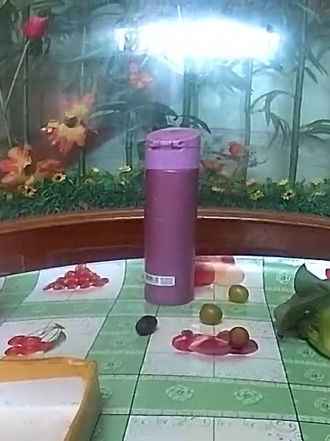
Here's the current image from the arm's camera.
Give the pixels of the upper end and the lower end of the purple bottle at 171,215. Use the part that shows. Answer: 173,127 and 170,304
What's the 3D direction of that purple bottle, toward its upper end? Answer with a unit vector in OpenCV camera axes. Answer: (-0.01, -0.98, -0.20)
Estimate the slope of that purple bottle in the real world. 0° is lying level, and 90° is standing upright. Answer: 89 deg.
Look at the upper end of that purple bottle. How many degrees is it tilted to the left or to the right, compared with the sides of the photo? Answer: 1 deg right.
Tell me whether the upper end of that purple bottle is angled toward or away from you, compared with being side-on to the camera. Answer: Toward.
